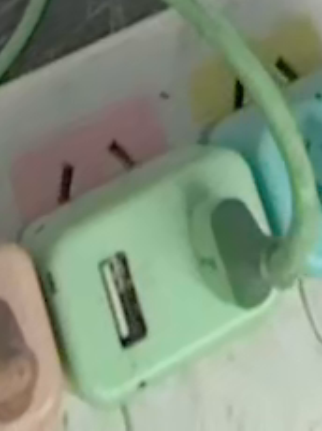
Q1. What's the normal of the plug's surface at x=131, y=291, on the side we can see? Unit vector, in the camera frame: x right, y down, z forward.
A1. x=0.21, y=0.13, z=-0.97

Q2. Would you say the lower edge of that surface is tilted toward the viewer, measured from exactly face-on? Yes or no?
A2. no

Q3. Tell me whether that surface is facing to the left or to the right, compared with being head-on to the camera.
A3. to the right

